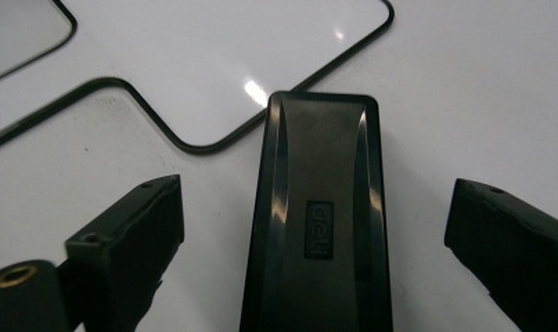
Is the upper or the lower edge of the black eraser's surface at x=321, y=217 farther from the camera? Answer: Upper
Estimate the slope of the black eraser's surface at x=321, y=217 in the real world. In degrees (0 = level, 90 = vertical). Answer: 1 degree
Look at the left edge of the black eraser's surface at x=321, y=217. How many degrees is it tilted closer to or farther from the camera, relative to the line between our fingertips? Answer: Farther by 2 degrees
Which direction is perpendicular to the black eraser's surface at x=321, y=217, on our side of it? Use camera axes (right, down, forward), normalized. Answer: [-0.04, -0.43, -0.90]
